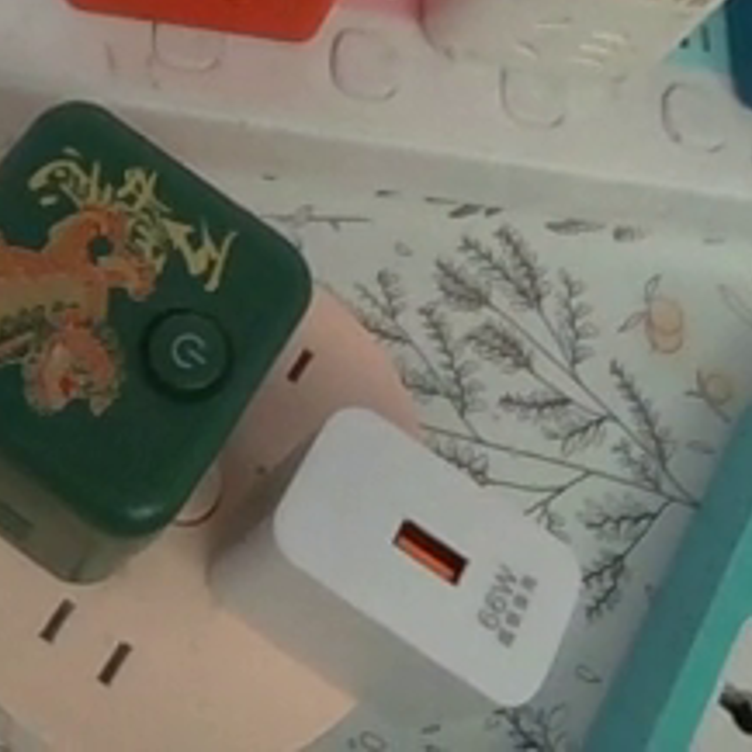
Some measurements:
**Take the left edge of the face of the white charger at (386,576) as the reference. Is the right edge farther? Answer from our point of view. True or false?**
true

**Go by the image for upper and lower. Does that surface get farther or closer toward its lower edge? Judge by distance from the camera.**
closer

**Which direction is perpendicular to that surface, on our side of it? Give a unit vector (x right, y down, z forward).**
x=0.31, y=-0.25, z=-0.92

